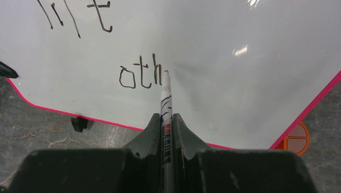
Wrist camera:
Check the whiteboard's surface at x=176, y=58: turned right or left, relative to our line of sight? left
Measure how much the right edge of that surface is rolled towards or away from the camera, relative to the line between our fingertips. 12 degrees towards the camera
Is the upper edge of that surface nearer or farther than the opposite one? nearer
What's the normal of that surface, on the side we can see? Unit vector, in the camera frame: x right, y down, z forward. x=-0.21, y=0.68, z=-0.71
